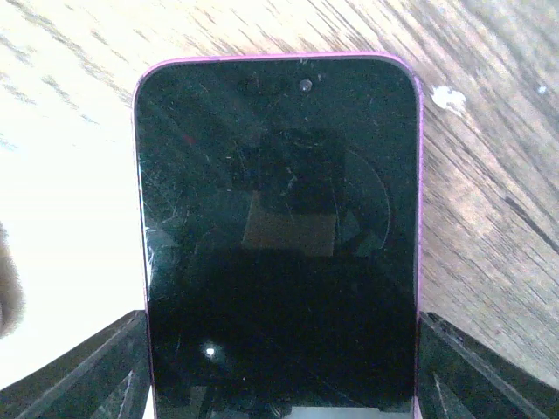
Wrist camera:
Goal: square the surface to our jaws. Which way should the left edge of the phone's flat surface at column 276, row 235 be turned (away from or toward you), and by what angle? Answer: Turn it 2° toward me.
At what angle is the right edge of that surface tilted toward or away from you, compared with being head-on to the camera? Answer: 3° toward me.
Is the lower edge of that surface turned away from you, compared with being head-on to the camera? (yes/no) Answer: Yes.
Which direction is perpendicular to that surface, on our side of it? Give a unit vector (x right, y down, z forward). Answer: (-0.04, 0.09, -1.00)
